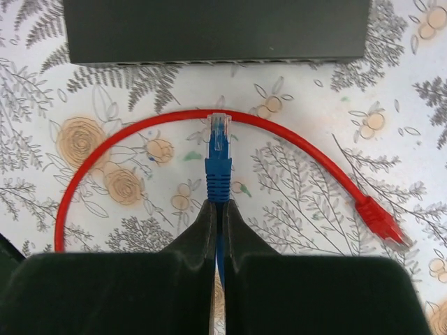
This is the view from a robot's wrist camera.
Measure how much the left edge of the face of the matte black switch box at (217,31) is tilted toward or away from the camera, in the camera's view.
Away by 10 degrees
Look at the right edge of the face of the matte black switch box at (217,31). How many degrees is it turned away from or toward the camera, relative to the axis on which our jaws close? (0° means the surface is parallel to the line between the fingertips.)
Toward by 8 degrees
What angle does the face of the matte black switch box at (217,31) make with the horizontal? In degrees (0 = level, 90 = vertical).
1 degree
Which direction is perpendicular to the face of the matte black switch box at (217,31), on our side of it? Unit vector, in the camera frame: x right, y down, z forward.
(-0.14, 0.26, -0.96)
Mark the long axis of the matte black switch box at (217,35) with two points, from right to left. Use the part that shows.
(366,35) and (65,35)
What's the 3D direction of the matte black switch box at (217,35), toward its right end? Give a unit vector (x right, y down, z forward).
(0.99, 0.06, -0.13)
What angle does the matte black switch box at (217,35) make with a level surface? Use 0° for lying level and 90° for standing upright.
0 degrees
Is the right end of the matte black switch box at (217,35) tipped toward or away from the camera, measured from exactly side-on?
Toward
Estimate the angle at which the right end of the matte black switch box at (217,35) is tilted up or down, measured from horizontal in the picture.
0 degrees
